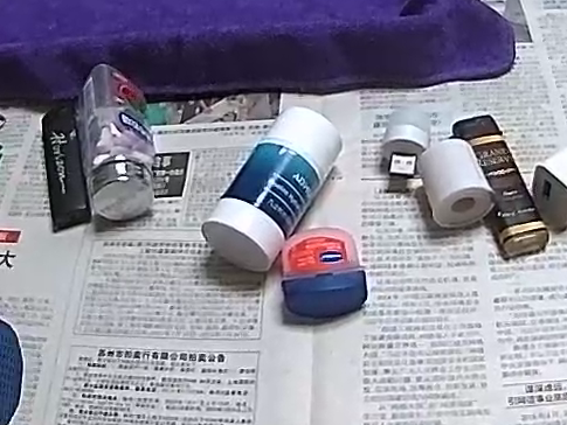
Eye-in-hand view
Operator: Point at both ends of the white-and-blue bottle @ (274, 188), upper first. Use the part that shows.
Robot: (322, 115) and (226, 262)
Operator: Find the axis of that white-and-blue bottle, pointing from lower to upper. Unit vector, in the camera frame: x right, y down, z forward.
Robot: (0.48, -0.76, 0.44)
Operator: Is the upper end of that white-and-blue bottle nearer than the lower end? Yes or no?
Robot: no
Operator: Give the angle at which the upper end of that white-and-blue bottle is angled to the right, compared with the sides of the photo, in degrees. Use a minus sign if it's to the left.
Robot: 33
